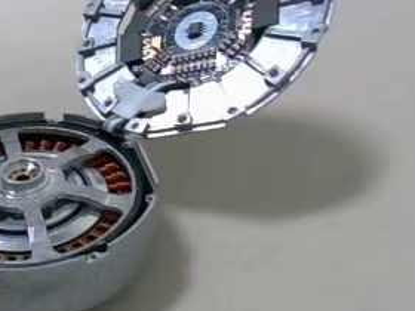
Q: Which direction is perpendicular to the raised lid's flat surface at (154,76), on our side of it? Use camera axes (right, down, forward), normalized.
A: x=-0.07, y=-0.47, z=-0.88
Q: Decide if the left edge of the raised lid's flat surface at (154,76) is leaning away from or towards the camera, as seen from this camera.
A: Away
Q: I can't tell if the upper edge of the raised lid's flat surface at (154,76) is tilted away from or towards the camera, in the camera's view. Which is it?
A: Away
